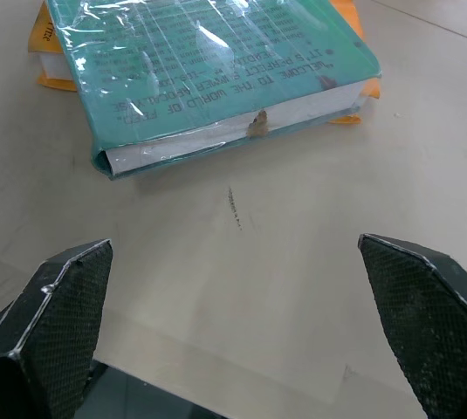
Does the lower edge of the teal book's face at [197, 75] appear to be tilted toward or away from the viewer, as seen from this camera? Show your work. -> Normal (right, down, forward): (0.14, -0.47, -0.87)
Result: toward the viewer
